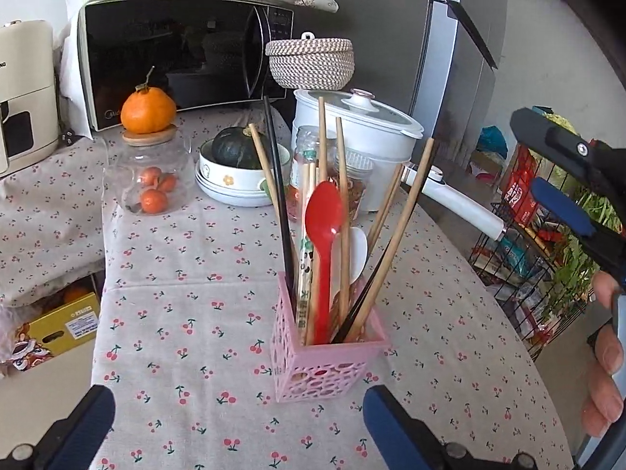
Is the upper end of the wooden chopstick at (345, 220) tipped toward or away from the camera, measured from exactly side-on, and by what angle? 12° toward
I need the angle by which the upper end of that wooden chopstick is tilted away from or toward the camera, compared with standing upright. 19° away
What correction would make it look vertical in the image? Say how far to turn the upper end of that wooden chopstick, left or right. turn it 1° right
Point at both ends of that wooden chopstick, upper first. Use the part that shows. (338, 117) and (342, 324)
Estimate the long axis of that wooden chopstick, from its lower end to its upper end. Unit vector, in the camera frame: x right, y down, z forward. x=-0.03, y=-0.97, z=-0.24
